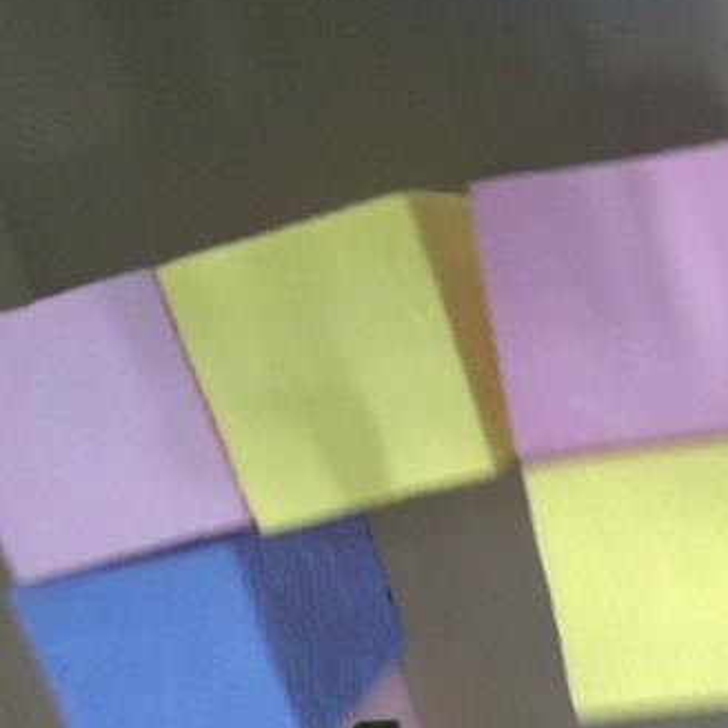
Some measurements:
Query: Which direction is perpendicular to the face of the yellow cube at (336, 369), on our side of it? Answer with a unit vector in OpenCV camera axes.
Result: [-0.37, 0.16, -0.91]
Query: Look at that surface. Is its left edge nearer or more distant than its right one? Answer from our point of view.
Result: more distant
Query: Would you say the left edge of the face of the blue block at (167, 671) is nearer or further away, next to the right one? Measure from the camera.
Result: further away
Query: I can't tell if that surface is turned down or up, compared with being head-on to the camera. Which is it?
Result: down
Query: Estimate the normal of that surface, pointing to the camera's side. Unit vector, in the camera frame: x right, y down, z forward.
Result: [-0.41, 0.16, -0.90]
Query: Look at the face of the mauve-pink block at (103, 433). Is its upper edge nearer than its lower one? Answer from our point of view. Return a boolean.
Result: true
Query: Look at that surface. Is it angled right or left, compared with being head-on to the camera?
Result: left
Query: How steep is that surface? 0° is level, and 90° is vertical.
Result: 2°
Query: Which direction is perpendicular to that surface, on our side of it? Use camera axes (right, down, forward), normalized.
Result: [-0.41, 0.19, -0.89]
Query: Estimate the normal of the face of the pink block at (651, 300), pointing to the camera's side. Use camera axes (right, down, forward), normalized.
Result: [-0.41, 0.13, -0.90]
